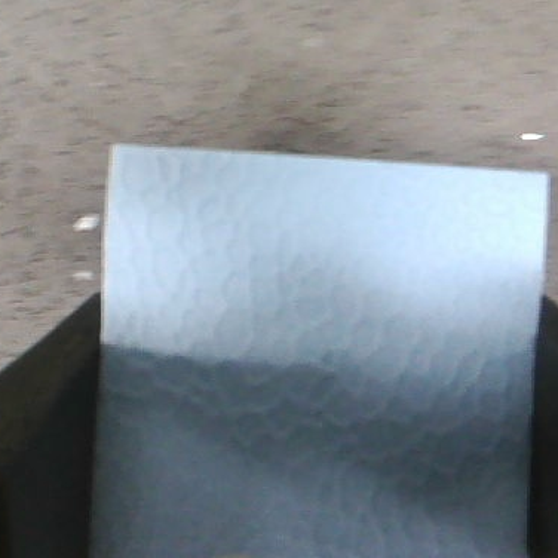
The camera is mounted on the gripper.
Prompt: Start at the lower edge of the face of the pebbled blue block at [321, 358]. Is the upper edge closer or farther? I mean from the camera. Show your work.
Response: Normal (right, down, forward): (0.01, 0.07, -1.00)
Result: closer

